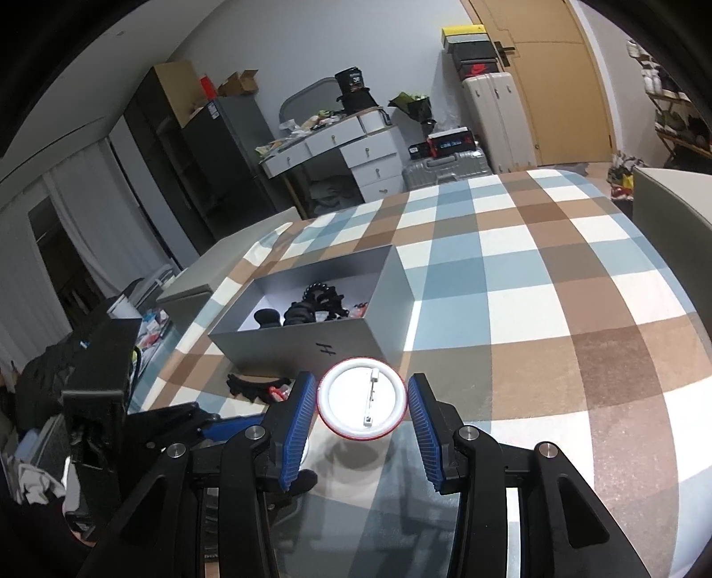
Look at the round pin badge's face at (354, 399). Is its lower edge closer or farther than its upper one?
closer
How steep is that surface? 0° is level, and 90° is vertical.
26°
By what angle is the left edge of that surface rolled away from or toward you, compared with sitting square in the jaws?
away by 3°
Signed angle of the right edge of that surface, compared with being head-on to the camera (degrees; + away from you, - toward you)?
-5
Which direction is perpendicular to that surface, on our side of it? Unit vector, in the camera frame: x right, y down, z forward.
x=-0.07, y=-0.64, z=-0.76
